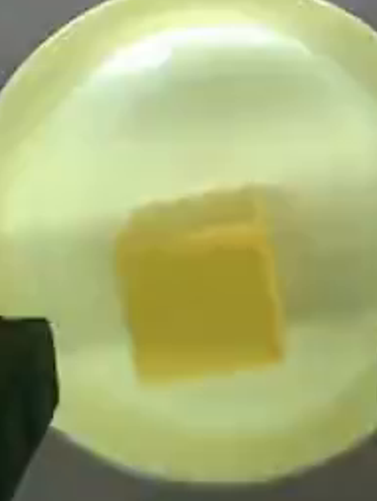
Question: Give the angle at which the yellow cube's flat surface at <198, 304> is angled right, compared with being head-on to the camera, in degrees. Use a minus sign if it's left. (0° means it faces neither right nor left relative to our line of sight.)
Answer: -5

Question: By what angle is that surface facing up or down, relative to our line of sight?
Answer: Down by 21 degrees.

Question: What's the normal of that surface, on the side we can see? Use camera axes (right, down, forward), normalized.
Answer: [-0.10, 0.30, -0.95]

